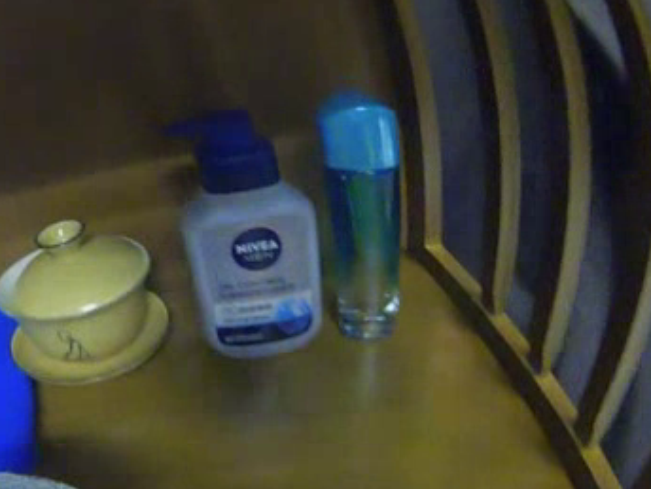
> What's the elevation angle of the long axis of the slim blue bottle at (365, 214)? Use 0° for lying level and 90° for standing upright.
86 deg
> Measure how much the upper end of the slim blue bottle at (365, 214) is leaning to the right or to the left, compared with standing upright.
1 deg right
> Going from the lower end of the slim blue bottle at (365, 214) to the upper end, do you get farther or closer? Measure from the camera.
Closer
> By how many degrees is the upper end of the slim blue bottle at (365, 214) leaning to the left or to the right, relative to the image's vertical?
2 deg left
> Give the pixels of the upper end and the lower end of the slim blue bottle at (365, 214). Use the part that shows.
(353, 91) and (362, 338)
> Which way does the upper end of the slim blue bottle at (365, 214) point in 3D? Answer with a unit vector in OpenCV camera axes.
[-0.01, -0.83, -0.56]
